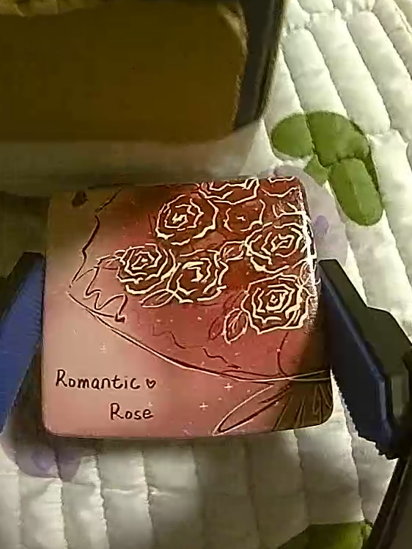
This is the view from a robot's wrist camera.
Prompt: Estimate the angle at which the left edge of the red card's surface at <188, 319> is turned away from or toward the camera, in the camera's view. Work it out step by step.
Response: Normal (right, down, forward): (-0.05, -0.21, -0.98)
Result: away by 5 degrees

